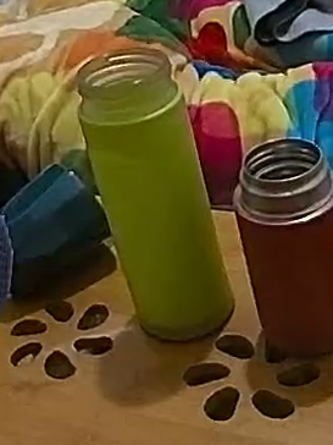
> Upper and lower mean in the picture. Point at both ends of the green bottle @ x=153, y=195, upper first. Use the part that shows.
x=119, y=50 and x=192, y=338
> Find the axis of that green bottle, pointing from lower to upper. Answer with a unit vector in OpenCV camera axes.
x=-0.20, y=-0.82, z=-0.54
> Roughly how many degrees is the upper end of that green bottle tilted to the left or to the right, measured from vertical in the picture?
left by 14 degrees
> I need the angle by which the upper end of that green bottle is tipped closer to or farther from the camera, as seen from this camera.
closer by 32 degrees
